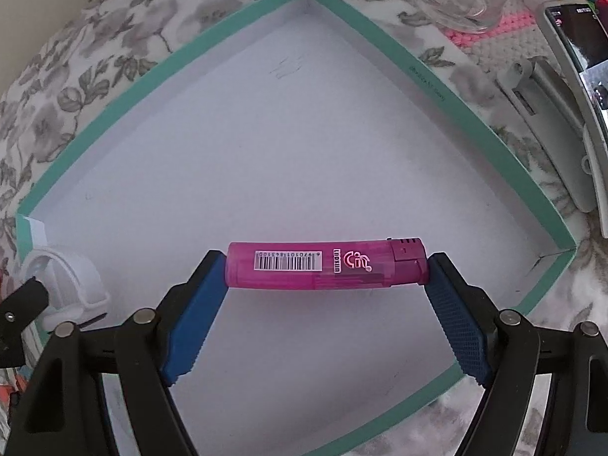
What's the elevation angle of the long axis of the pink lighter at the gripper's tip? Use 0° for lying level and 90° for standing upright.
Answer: 5°
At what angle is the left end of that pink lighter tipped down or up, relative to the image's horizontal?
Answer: 1° down
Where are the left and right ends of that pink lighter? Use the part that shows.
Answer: (224,265) and (428,260)
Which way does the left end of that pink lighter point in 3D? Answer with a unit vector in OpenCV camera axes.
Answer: (-1.00, 0.02, 0.07)
